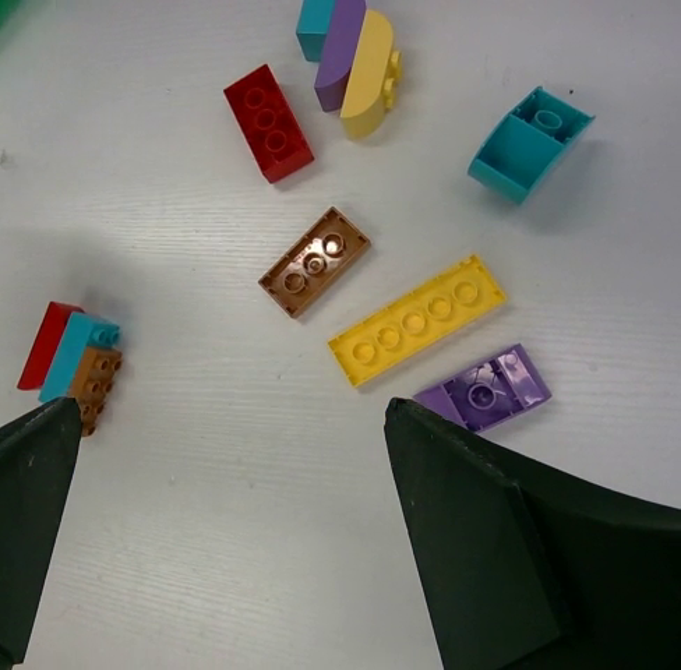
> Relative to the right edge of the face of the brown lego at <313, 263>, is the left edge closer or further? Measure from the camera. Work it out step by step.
Normal (right, down, forward): [-0.16, -0.06, -0.98]
Result: Further
